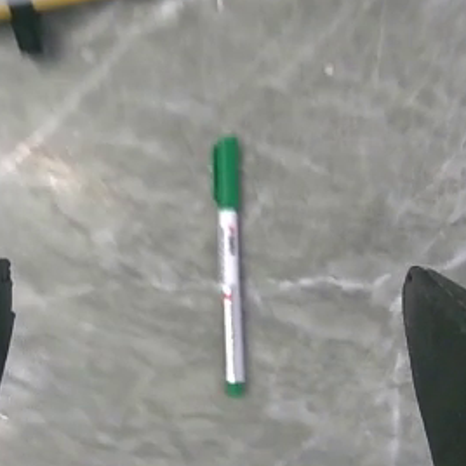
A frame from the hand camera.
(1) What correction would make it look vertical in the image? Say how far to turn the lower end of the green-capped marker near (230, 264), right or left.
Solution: turn it 3° left
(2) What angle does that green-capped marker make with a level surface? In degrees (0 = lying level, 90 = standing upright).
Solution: 3°
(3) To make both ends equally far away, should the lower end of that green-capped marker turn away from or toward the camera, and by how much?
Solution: turn it 1° away from the camera
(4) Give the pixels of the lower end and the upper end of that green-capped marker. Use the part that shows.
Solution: (236, 395) and (223, 136)
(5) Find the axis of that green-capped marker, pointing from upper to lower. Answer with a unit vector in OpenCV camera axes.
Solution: x=0.05, y=1.00, z=-0.07
